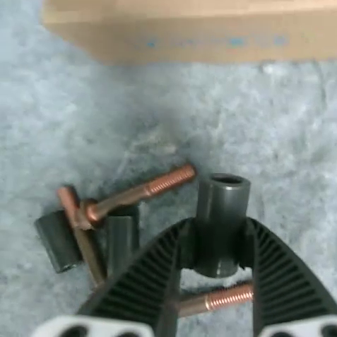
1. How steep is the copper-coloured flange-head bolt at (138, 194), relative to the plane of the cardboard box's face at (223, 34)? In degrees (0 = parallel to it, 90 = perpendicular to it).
24°
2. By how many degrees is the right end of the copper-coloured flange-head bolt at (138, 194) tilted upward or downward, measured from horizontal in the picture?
21° up
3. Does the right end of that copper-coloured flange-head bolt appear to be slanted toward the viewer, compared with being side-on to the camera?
Yep
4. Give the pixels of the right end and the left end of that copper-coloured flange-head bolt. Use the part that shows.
(195, 171) and (73, 219)
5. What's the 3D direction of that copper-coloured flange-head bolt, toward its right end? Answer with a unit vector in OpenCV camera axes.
(0.89, -0.36, -0.28)
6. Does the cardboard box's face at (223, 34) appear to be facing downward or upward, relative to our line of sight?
Down
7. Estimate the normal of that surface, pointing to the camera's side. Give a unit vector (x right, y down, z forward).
(-0.07, 1.00, -0.07)
